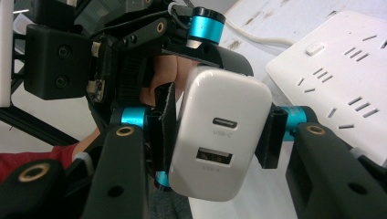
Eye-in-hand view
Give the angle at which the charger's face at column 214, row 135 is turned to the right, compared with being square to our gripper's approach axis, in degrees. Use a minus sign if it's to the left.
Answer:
0
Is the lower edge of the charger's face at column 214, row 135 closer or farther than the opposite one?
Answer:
Farther.
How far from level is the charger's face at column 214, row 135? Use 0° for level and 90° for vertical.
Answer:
71°.
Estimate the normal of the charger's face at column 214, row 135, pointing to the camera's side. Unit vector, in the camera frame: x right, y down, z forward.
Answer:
[0.00, 0.24, -0.97]
